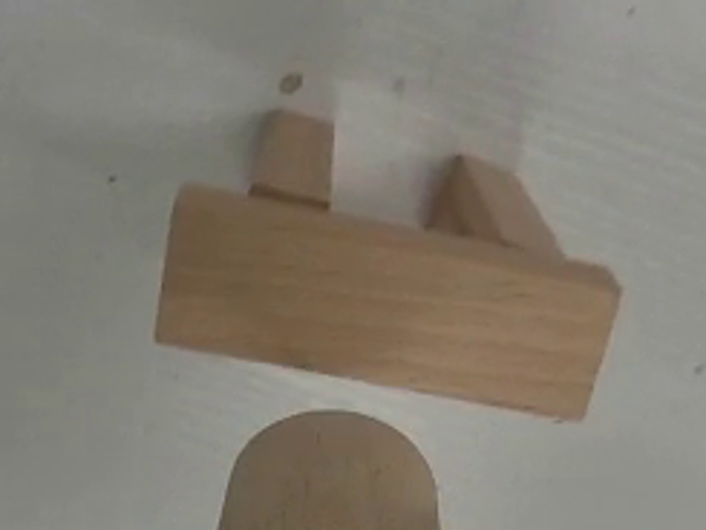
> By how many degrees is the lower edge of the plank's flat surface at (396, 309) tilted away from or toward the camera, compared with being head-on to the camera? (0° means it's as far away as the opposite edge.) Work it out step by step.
Normal (right, down, forward): [0.01, 0.29, -0.96]
Result: 19° away
